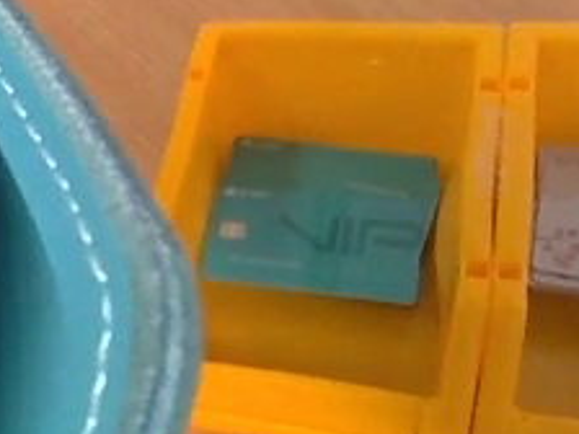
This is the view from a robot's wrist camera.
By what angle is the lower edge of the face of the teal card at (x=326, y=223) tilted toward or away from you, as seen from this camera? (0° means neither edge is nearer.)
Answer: Toward me by 35°
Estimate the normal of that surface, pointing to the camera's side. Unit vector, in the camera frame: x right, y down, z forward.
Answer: x=0.00, y=-0.58, z=-0.82
